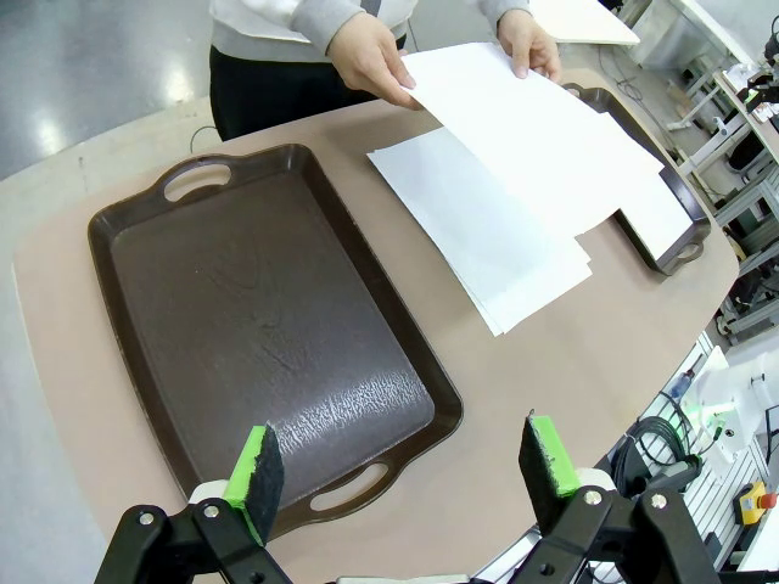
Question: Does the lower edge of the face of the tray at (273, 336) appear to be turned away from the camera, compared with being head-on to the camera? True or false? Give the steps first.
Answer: Normal (right, down, forward): (0.26, -0.38, -0.89)
Result: False

